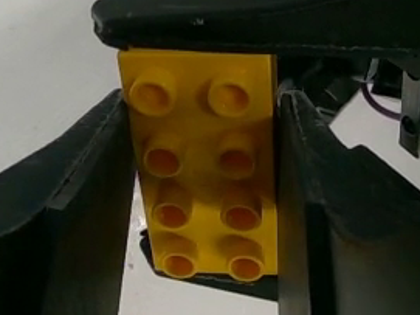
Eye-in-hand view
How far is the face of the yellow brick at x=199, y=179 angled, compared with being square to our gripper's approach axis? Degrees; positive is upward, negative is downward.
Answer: 27
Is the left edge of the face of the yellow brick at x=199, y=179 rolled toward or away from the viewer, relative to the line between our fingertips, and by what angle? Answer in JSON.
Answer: {"direction": "away", "degrees": 6}
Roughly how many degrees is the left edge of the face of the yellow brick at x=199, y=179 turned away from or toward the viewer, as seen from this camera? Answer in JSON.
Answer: {"direction": "away", "degrees": 9}
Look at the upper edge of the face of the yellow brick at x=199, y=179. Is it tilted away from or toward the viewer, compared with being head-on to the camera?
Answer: toward
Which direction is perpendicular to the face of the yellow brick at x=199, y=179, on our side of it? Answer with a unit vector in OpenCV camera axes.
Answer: [-0.12, 0.57, -0.81]
